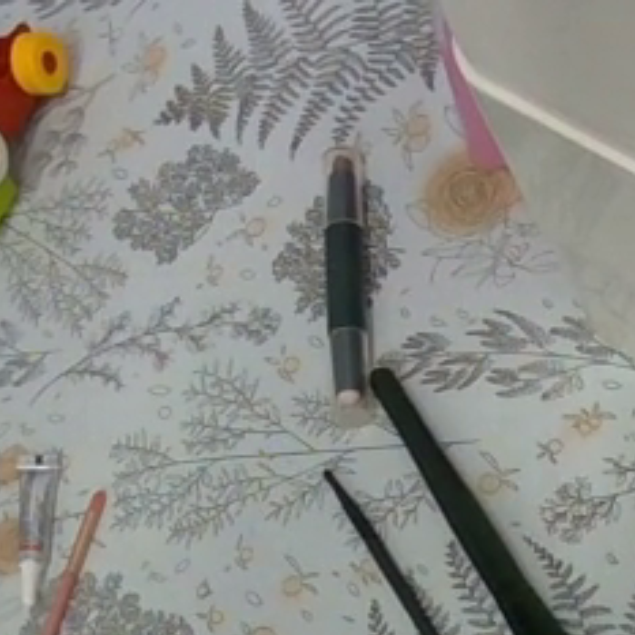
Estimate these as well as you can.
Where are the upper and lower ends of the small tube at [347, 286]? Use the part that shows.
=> [340, 148] and [353, 416]
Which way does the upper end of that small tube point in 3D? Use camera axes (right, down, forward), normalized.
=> (-0.03, -0.86, 0.50)
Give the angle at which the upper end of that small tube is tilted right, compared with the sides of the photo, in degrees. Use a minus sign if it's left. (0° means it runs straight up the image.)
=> -3
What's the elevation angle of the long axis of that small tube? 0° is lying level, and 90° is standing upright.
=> 0 degrees
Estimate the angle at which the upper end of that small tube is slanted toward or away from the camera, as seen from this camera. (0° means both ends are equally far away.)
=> 32 degrees away
